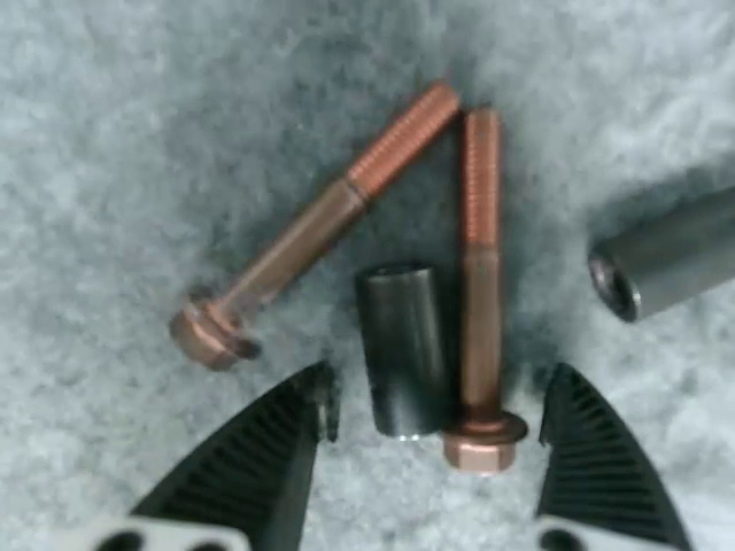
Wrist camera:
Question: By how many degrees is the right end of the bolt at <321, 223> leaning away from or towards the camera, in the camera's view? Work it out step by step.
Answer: Ends: right <453, 91>; left <187, 355>
Axis, left to right (right, down, forward): (0.71, -0.71, -0.01)
Result: 0°.

